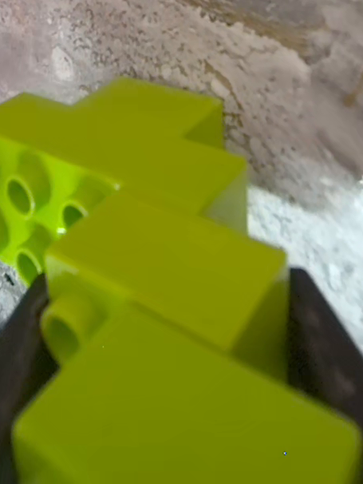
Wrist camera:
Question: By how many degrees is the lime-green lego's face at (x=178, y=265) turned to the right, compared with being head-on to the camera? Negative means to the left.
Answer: -2

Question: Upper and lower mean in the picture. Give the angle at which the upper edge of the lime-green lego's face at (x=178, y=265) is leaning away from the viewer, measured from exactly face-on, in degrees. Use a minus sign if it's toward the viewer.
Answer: 45

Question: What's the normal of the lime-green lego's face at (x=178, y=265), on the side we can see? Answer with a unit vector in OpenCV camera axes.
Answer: [-0.02, -0.73, -0.68]

